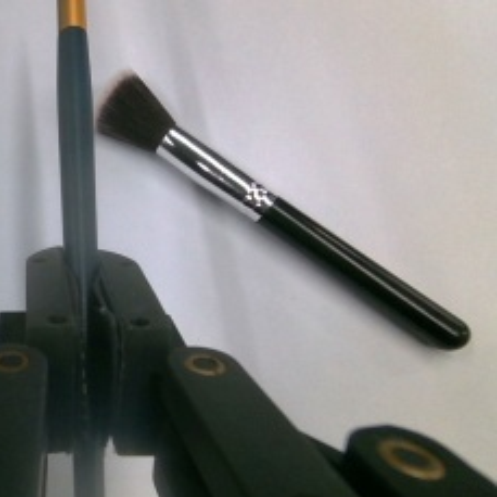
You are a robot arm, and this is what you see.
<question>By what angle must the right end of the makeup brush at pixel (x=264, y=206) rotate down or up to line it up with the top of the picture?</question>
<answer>turn it up by 34 degrees</answer>
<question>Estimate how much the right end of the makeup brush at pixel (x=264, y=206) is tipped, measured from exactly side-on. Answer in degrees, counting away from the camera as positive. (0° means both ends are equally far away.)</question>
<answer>4</answer>
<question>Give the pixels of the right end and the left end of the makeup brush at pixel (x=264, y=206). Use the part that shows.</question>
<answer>(x=466, y=341) and (x=106, y=100)</answer>
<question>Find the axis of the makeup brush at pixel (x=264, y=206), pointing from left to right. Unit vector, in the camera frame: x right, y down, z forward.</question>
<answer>[0.79, 0.61, 0.09]</answer>
